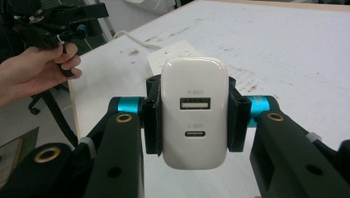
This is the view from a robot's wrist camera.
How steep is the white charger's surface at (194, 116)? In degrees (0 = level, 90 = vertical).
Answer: 55 degrees
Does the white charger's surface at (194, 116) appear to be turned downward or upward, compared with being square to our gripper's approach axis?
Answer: upward
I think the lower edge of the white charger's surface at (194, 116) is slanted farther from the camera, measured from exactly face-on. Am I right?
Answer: yep
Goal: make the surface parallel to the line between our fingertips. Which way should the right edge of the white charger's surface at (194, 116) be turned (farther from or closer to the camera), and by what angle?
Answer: turn it 5 degrees farther from the camera
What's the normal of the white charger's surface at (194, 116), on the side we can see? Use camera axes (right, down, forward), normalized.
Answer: x=-0.08, y=0.11, z=-0.99
